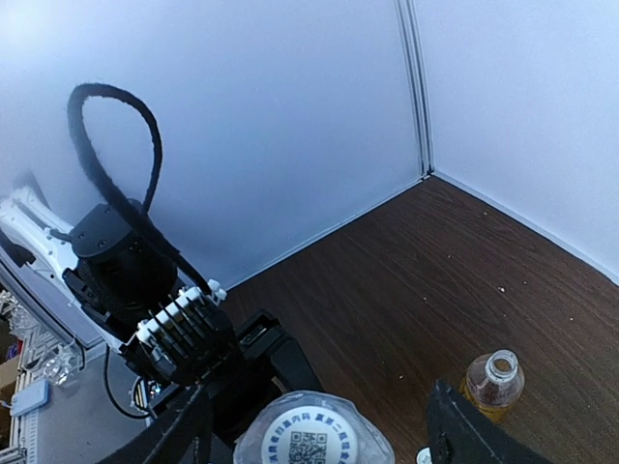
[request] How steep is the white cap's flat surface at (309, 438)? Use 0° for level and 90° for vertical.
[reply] 15°.
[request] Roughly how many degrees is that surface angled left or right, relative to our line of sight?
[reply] 7° left.
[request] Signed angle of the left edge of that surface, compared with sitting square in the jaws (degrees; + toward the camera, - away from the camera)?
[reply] -5
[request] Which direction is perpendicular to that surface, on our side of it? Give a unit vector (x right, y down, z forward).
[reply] x=-0.12, y=-0.60, z=-0.79
